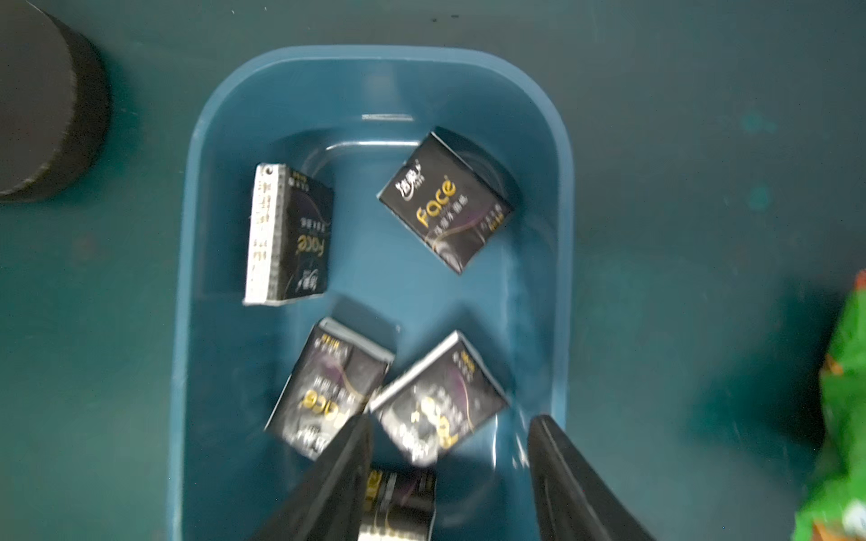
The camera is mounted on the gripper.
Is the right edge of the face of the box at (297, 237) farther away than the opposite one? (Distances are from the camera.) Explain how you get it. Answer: Normal (right, down, forward): x=0.96, y=0.07, z=-0.27
Result: yep
